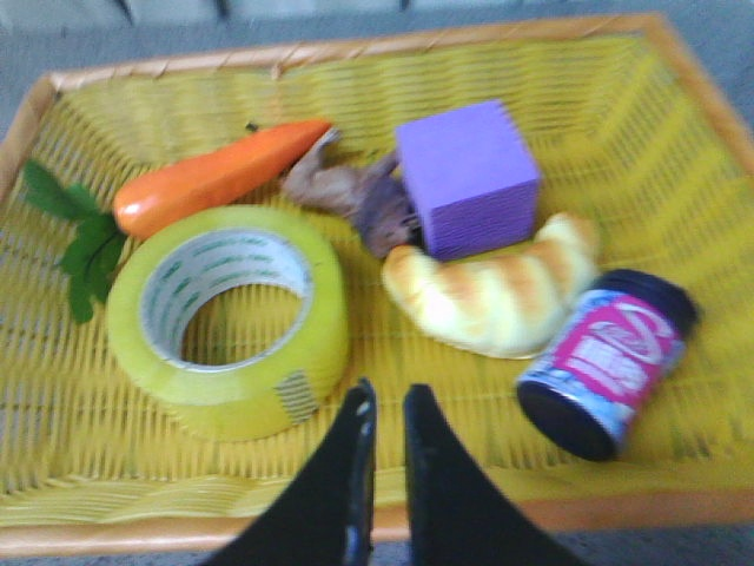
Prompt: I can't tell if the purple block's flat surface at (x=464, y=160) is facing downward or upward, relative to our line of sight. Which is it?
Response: upward

